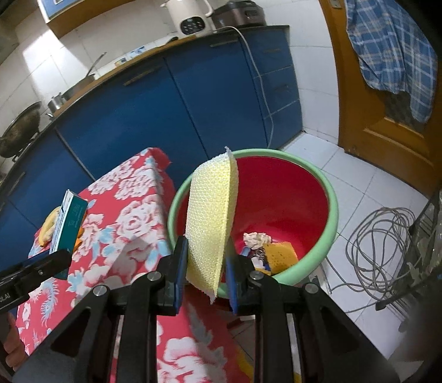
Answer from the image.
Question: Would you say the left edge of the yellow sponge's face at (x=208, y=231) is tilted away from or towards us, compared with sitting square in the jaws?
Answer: Away from us

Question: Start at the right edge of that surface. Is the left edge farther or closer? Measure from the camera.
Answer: Farther

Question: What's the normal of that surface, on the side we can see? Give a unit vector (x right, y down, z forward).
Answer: x=-0.60, y=-0.08, z=-0.80

